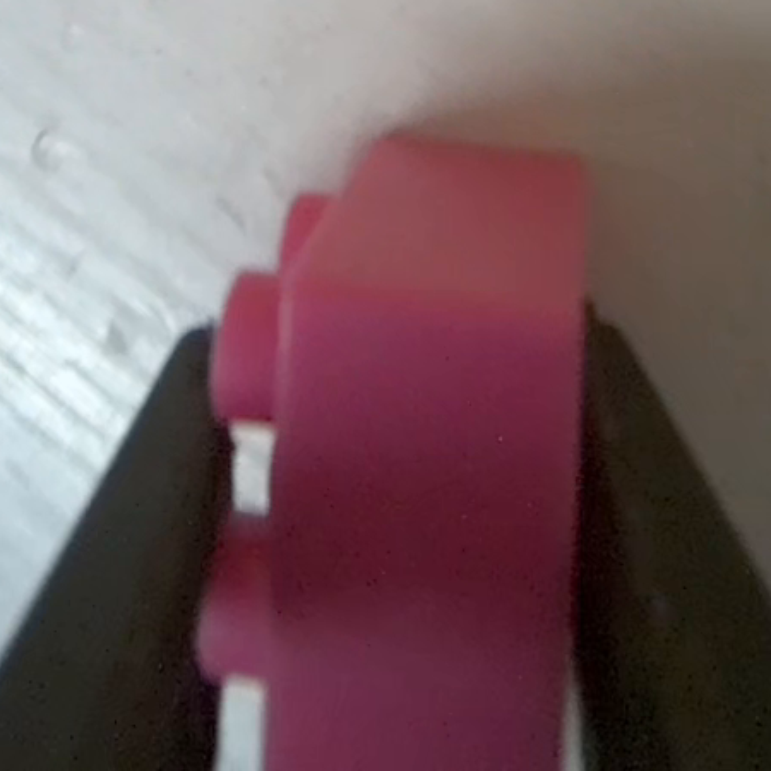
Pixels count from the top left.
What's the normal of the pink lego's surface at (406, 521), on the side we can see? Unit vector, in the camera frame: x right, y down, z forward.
[-0.05, 0.46, -0.89]
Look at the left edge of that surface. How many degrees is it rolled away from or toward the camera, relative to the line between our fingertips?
Away from the camera by 3°.
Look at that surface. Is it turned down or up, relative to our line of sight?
Down.
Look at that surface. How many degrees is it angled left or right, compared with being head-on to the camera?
Left by 2°.
